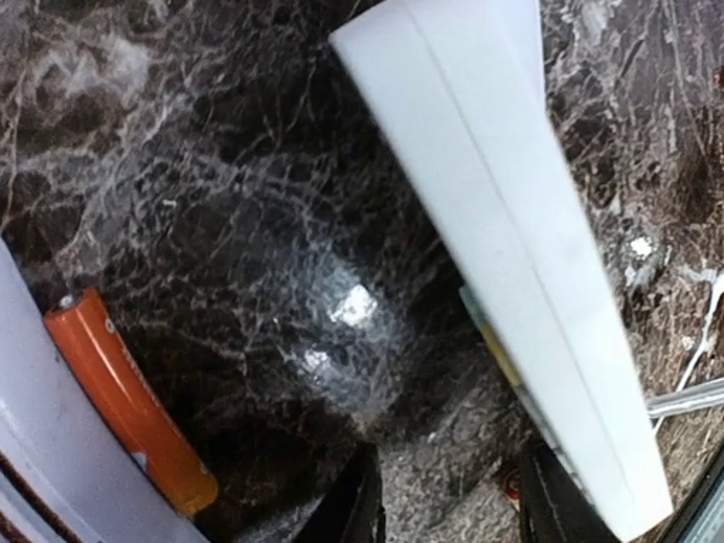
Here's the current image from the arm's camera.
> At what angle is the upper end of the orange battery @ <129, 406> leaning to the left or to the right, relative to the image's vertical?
left by 34°
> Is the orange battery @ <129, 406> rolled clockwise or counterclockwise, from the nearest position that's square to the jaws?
CCW
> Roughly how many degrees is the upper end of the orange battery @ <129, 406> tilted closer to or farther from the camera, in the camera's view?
closer by 25°
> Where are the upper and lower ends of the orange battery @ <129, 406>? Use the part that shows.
<65, 298> and <205, 507>
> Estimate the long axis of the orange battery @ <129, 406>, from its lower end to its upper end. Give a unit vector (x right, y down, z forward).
x=-0.33, y=-0.87, z=-0.37
